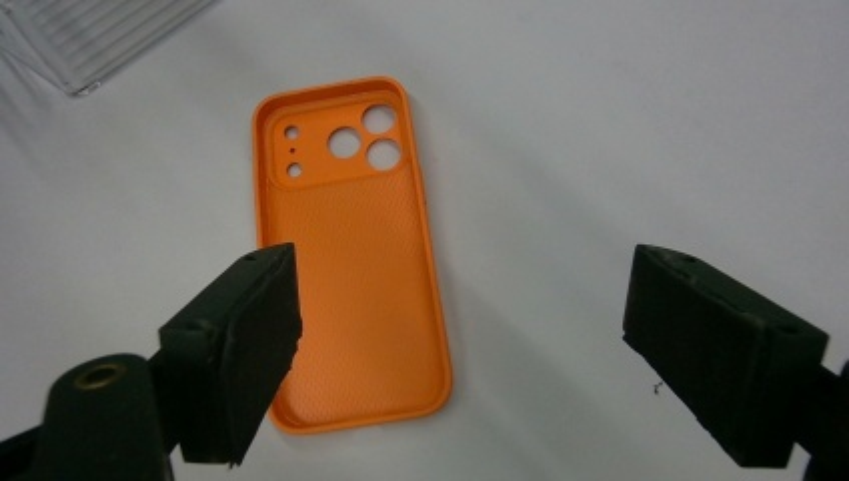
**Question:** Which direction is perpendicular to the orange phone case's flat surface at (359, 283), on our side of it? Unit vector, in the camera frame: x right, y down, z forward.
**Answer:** [-0.07, -0.29, -0.95]

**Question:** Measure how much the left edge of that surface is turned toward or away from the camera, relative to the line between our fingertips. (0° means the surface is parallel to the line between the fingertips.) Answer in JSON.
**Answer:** {"direction": "away", "degrees": 4}

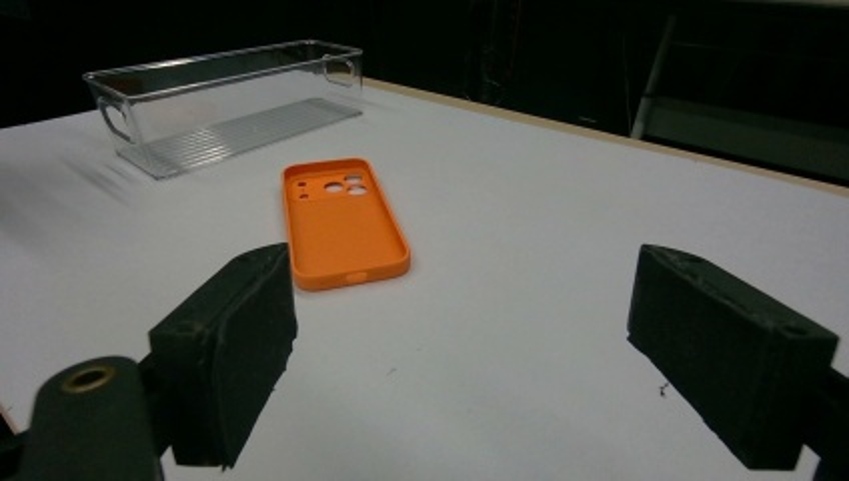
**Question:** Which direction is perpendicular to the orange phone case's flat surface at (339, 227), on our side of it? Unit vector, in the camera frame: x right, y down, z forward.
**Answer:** [0.02, -0.82, -0.57]

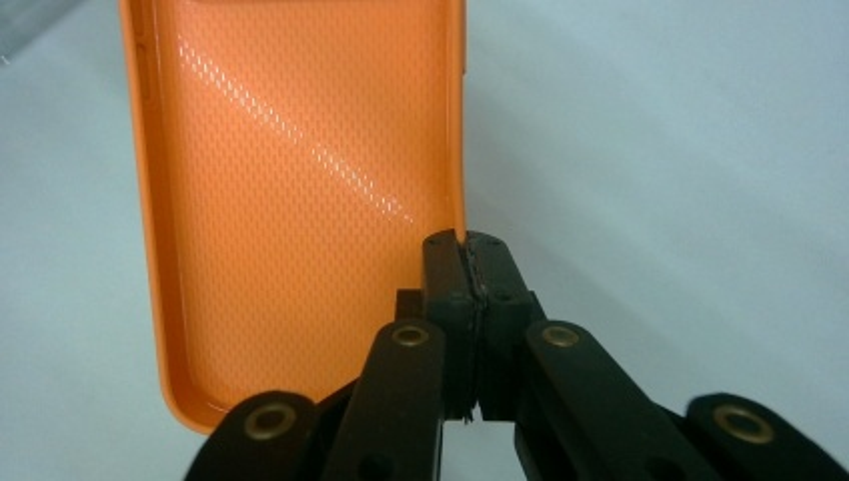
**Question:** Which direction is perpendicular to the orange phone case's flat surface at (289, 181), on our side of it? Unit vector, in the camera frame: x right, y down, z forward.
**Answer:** [0.02, 0.17, -0.99]

